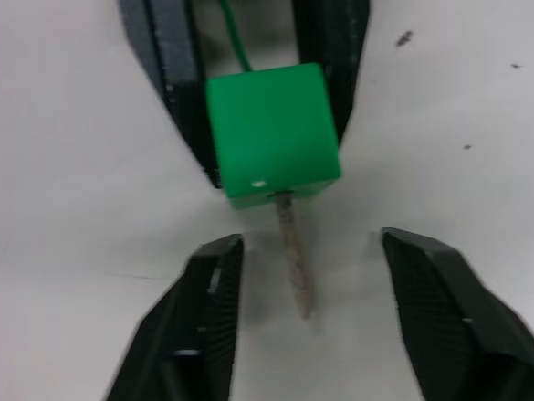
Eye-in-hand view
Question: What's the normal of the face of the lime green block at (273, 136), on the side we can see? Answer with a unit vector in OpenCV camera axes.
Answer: x=0.04, y=-0.07, z=-1.00

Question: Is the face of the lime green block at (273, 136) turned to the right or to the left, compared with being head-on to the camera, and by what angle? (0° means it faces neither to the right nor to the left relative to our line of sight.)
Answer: 4° right.

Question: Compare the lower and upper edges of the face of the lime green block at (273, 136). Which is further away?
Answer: Upper.

